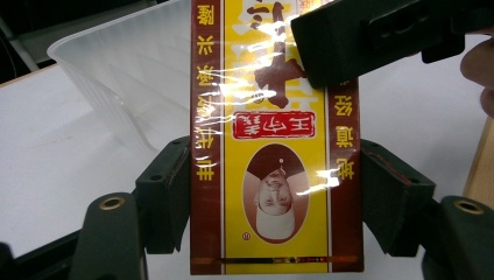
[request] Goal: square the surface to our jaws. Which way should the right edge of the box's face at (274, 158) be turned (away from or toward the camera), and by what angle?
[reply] turn it 1 degree toward the camera
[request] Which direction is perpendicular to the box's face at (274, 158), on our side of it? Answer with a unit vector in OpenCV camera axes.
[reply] [0.02, -0.04, -1.00]
